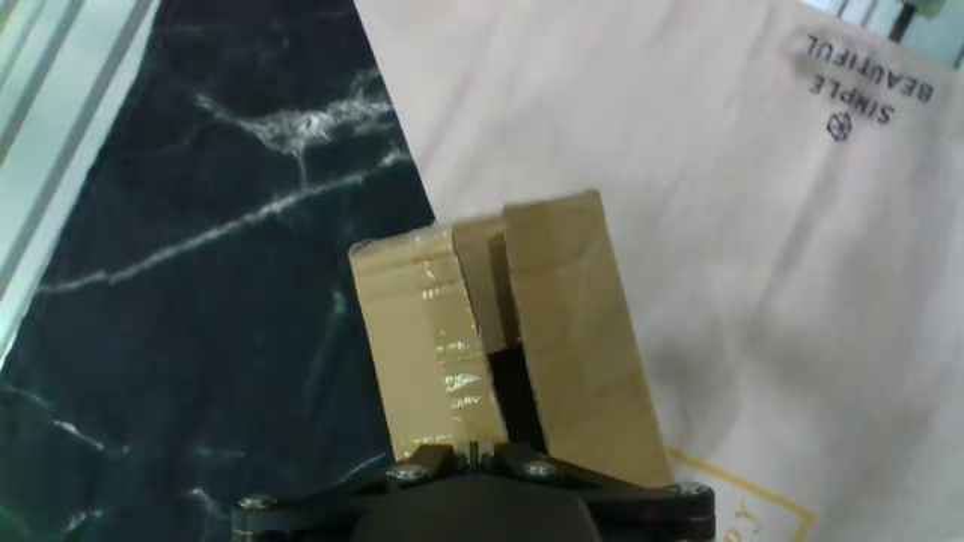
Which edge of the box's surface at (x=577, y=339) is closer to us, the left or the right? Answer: left
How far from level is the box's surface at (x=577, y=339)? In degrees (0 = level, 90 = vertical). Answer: 32 degrees
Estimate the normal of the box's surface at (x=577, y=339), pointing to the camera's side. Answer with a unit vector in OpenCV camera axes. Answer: (0.49, -0.12, -0.86)
